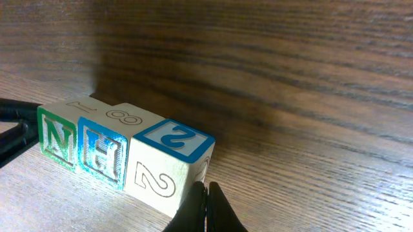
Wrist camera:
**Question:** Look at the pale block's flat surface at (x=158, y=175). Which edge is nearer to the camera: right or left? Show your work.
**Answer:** Normal (right, down, forward): x=-0.34, y=0.24, z=-0.91
Result: The right edge.

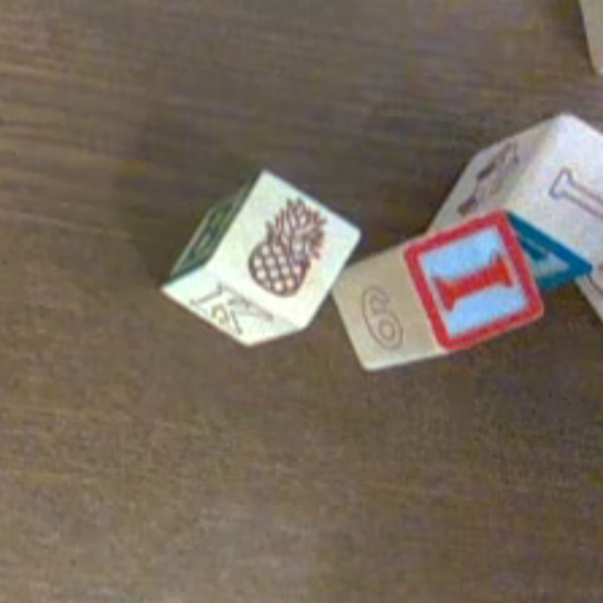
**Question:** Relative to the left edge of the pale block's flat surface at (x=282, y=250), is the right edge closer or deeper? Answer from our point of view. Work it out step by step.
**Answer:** Normal (right, down, forward): x=0.51, y=-0.20, z=-0.84
Result: Deeper.

